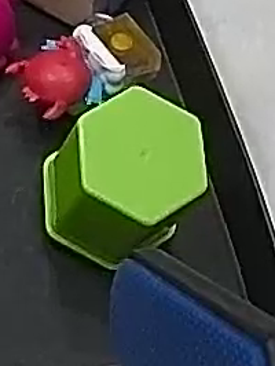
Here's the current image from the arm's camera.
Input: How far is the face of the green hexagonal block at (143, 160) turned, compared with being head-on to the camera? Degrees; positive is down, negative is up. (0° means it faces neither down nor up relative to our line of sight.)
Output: -27
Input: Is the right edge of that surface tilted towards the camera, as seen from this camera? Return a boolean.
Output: false
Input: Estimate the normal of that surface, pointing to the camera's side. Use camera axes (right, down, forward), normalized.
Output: x=0.41, y=-0.39, z=-0.82
